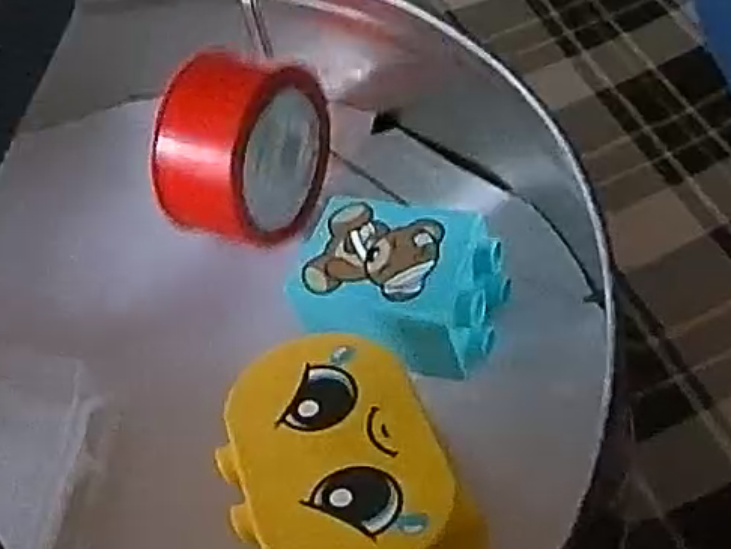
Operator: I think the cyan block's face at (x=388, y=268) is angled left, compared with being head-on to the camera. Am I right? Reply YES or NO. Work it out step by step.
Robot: Normal (right, down, forward): (-0.23, -0.57, -0.79)
Result: YES
